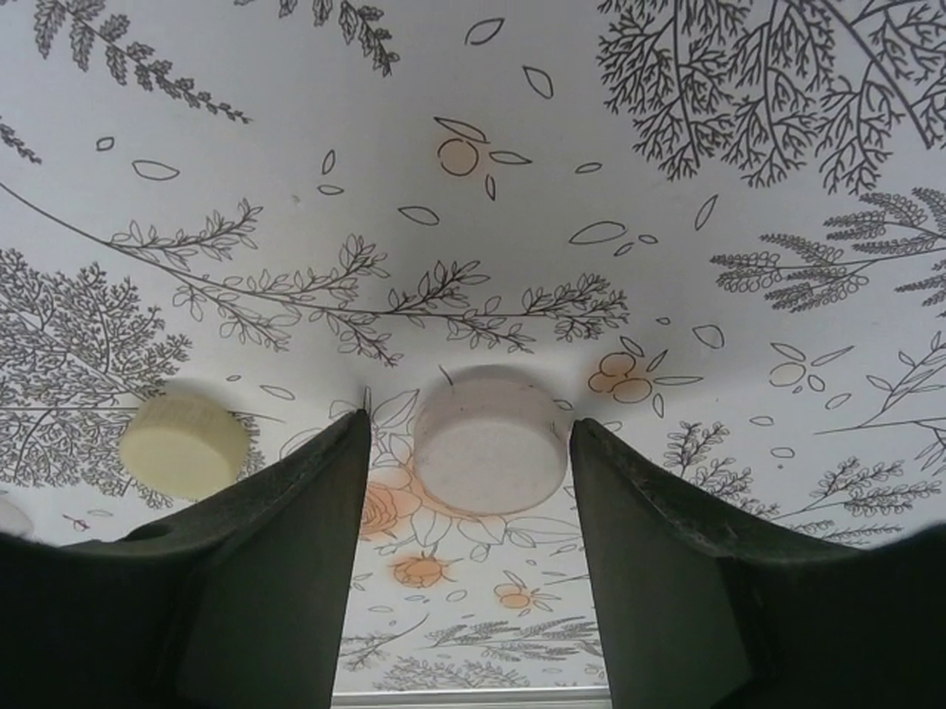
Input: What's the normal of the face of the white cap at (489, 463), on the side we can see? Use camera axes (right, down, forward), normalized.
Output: x=0.01, y=0.58, z=-0.82
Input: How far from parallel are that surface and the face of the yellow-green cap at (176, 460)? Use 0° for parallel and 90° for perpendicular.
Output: 2°
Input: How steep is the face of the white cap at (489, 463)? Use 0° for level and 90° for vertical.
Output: 5°
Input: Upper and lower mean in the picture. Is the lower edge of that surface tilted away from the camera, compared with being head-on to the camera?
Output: yep
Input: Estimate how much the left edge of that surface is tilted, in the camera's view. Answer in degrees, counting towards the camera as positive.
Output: 3
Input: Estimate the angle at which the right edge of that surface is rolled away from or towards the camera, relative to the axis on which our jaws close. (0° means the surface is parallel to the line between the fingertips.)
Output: 1° away
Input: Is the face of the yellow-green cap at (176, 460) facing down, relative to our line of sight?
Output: yep
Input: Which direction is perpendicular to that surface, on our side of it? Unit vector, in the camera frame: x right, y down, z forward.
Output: x=-0.02, y=0.58, z=-0.81
